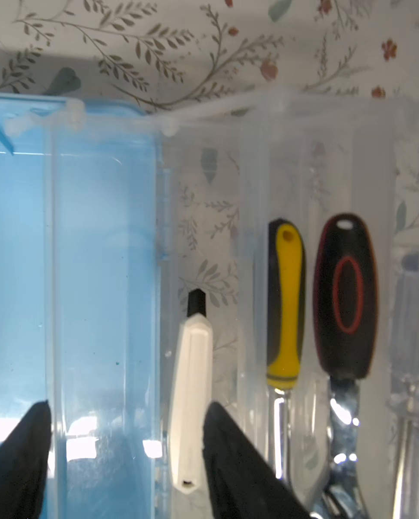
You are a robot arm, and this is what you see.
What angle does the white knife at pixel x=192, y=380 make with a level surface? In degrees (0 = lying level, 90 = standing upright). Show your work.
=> Ends: lower x=182, y=493; upper x=200, y=288
Axis, upper to lower (right, down, forward): x=-0.09, y=1.00, z=-0.01
Up: x=0.38, y=0.04, z=-0.92
Result: 1°.
